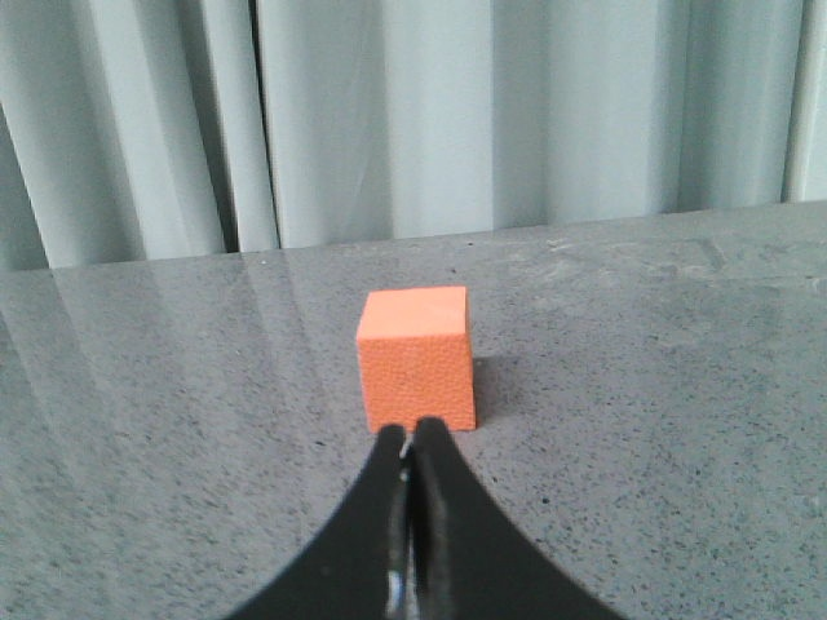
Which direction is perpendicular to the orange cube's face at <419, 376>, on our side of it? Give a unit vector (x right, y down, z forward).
(-0.07, 0.45, -0.89)

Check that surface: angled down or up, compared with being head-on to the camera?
down

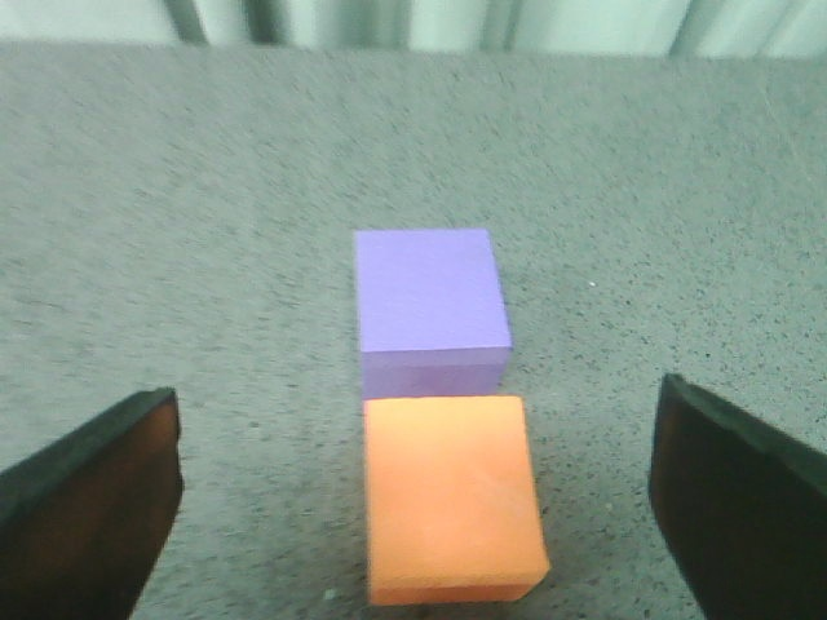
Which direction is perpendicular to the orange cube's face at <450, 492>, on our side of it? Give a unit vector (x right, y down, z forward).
(0.05, -0.53, -0.85)

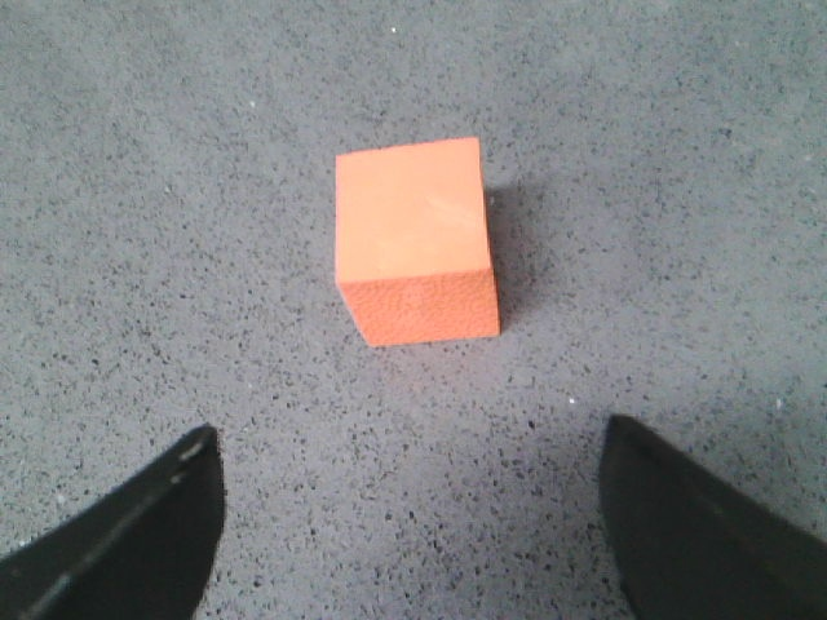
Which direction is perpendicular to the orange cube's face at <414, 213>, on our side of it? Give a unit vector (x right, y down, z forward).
(-0.15, -0.46, -0.88)

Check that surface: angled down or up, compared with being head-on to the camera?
up

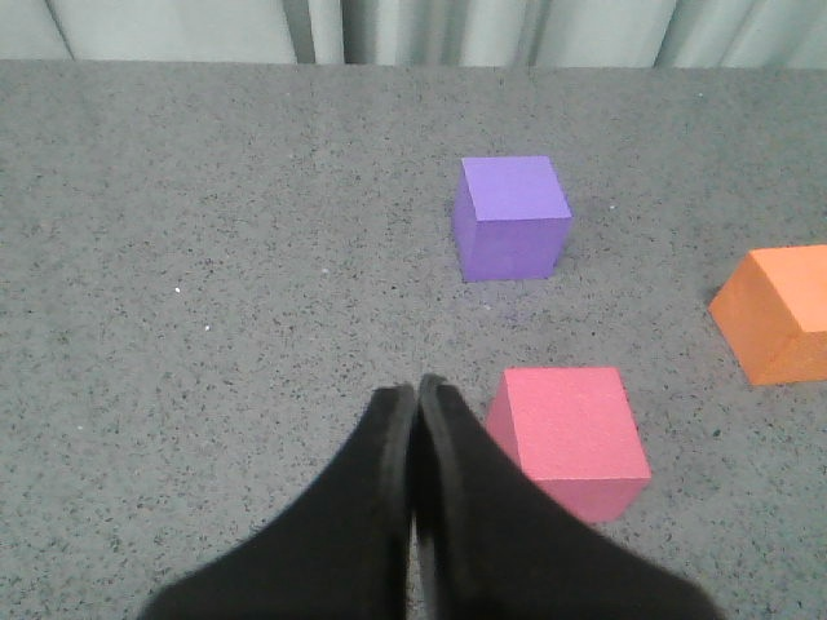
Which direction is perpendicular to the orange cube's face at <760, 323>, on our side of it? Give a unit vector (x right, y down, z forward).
(-0.99, 0.10, -0.13)

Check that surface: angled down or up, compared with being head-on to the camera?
down

